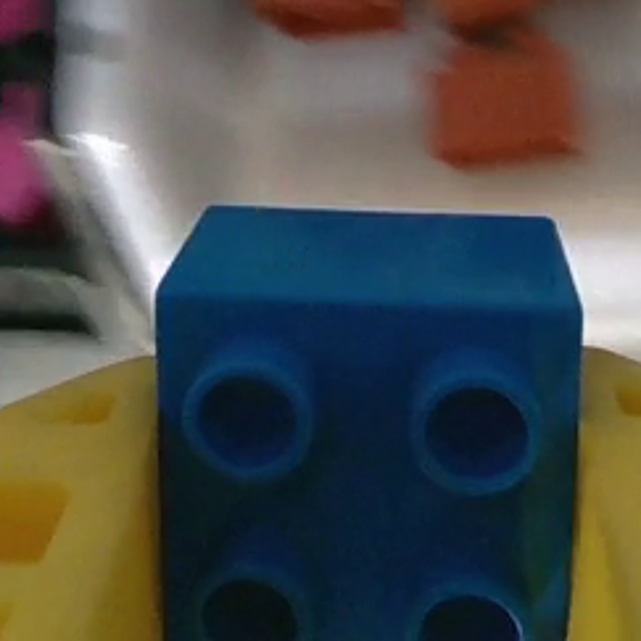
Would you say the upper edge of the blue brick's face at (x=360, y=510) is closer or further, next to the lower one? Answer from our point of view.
Closer

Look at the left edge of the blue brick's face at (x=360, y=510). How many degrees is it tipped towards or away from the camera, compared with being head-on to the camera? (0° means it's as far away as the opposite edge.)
Away by 4 degrees

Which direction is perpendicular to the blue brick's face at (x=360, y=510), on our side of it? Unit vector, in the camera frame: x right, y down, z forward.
[-0.10, 0.33, -0.94]

